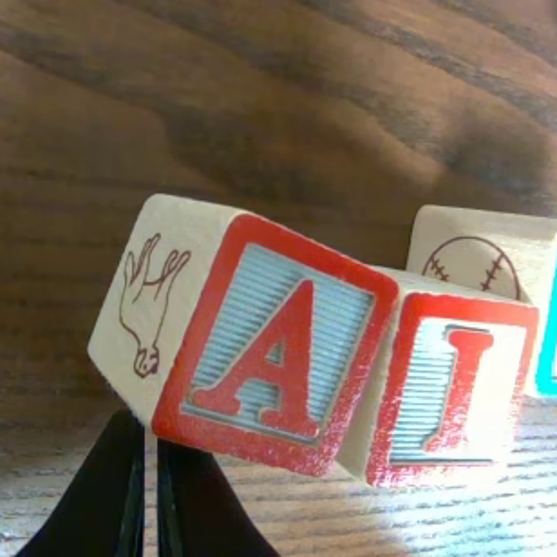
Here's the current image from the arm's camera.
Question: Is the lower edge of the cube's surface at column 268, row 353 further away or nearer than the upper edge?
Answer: further away

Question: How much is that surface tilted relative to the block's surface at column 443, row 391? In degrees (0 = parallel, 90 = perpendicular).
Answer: 1 deg

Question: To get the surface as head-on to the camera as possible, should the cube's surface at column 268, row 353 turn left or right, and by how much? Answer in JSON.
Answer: {"turn": "left", "degrees": 33}

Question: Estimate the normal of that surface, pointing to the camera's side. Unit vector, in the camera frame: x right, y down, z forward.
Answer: (0.53, 0.19, -0.82)

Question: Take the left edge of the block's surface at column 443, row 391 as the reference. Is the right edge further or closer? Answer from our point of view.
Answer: further

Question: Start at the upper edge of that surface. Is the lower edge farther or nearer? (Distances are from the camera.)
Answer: farther

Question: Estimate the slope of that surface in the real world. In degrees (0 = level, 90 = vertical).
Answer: 1 deg

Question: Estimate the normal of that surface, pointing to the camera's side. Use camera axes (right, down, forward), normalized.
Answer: (0.53, 0.20, -0.82)

